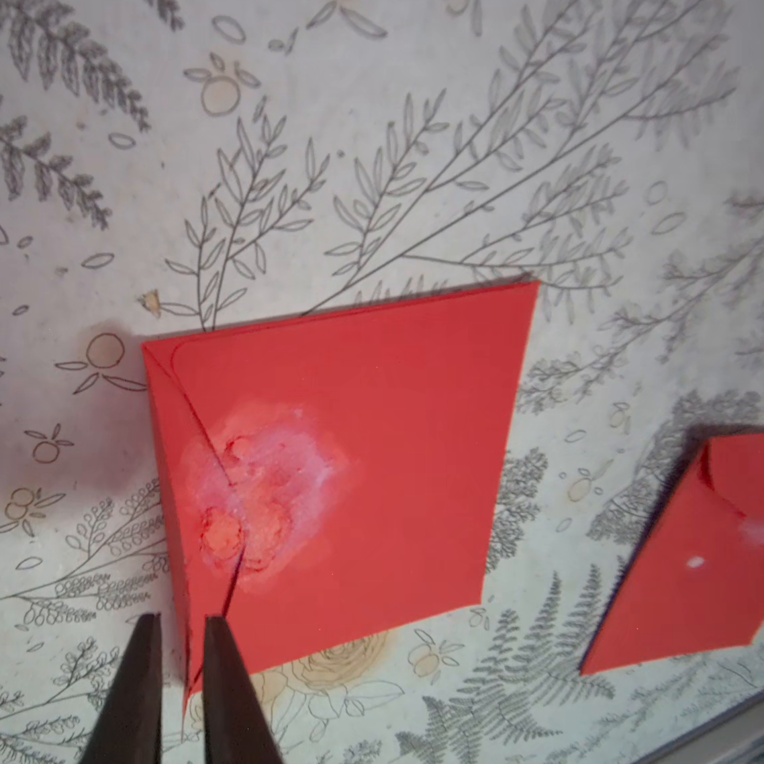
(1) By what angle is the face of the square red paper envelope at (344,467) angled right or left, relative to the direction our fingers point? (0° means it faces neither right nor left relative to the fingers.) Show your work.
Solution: Normal (right, down, forward): x=0.57, y=0.34, z=-0.75
Fingers: x=-0.34, y=-0.46, z=0.82
Result: right by 14°
